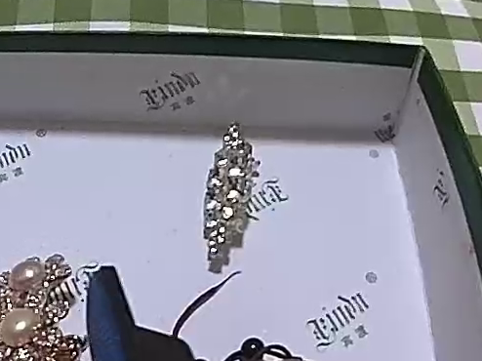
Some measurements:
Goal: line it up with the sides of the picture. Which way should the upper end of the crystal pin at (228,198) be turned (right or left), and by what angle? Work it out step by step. Ends: upper (239,123); lower (216,272)
Result: turn it left by 9°
